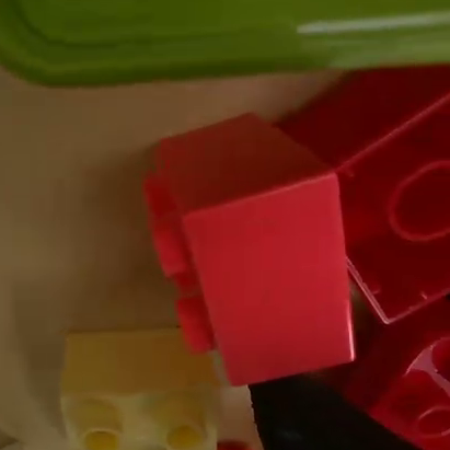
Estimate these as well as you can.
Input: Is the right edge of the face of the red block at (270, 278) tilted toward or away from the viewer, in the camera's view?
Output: away
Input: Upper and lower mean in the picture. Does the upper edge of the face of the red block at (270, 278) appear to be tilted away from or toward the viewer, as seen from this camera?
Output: toward
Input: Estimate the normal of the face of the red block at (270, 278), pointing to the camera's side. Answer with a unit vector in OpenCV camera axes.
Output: x=0.26, y=0.52, z=-0.81
